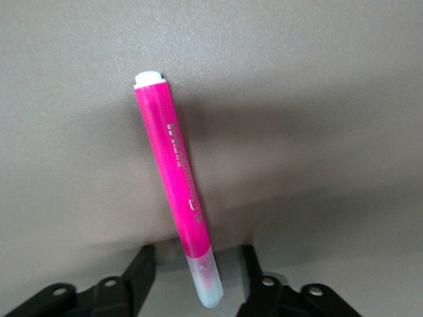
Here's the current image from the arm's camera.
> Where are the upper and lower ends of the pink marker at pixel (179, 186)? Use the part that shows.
(146, 71) and (215, 306)
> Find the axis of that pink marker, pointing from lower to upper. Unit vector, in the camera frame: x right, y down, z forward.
[-0.23, -0.93, -0.29]
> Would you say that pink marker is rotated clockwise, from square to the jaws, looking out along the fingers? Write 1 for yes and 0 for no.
0
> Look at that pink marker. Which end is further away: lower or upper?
the lower end
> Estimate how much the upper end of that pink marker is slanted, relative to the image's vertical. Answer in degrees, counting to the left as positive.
16
